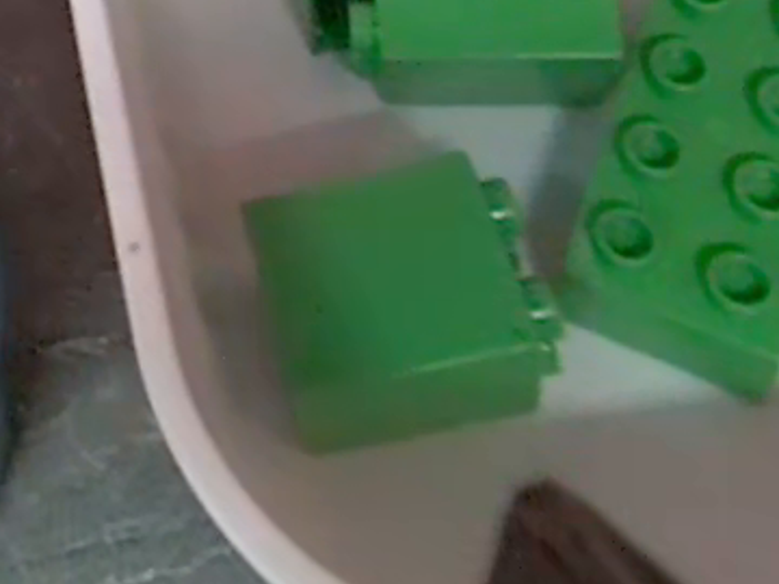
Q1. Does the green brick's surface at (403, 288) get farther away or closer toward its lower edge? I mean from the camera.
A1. closer

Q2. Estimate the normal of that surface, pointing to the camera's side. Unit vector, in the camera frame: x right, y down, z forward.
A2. [-0.02, -0.28, -0.96]

